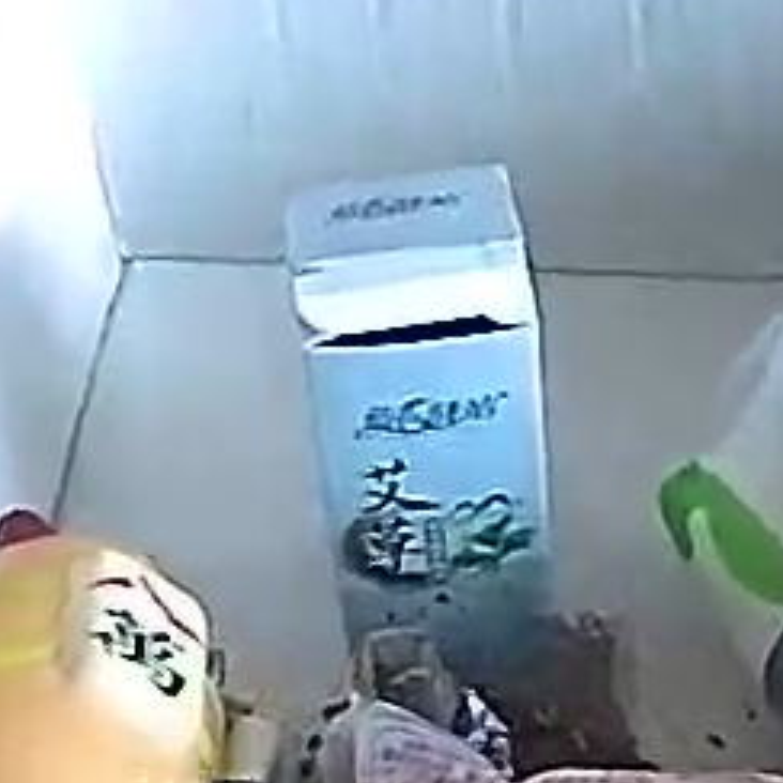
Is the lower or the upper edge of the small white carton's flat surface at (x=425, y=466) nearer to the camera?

upper

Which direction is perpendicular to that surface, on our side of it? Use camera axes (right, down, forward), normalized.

x=0.11, y=0.71, z=-0.70

